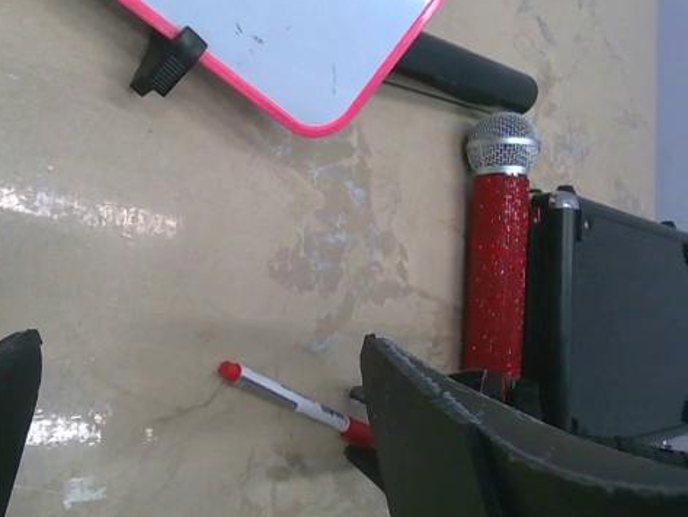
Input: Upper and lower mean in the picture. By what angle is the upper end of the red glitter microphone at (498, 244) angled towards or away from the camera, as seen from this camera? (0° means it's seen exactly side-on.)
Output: 2 degrees away
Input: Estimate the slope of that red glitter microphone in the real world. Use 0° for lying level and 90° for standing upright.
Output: 3 degrees
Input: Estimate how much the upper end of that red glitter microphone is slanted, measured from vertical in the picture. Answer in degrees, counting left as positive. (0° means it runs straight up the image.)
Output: -3
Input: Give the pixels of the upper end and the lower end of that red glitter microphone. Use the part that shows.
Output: (504, 112) and (491, 374)
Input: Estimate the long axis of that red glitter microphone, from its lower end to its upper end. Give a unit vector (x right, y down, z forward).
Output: (0.05, -1.00, 0.00)
